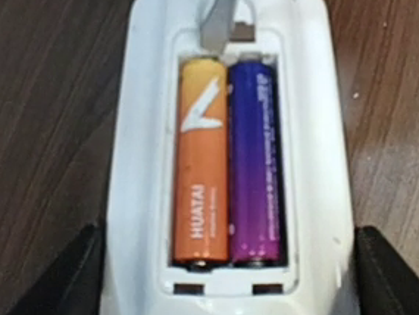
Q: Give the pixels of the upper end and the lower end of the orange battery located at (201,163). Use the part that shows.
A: (204,59) and (198,267)
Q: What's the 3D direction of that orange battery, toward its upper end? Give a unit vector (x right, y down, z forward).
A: (0.02, -0.94, 0.35)
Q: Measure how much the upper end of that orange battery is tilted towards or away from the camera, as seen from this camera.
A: 21° away
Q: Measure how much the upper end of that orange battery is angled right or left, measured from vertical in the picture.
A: 2° right
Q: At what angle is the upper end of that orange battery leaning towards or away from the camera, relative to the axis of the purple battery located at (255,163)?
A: 0°
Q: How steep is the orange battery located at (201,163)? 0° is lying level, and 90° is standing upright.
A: 14°
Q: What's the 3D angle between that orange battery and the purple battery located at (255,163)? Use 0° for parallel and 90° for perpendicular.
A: 0°
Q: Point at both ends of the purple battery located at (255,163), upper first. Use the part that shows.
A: (252,62) and (256,264)
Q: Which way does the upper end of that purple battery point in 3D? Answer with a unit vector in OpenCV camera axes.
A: (0.02, -0.94, 0.35)
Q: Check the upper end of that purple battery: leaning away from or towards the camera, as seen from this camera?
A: Away
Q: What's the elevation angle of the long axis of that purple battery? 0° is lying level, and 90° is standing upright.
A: 14°
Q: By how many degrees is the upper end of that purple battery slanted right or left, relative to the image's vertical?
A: 1° left
